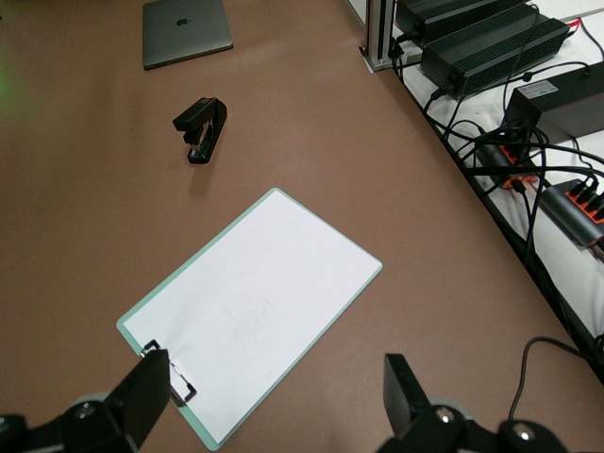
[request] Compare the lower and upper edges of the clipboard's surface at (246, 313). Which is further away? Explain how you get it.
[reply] Normal (right, down, forward): (-0.11, -0.55, -0.83)
Result: the upper edge
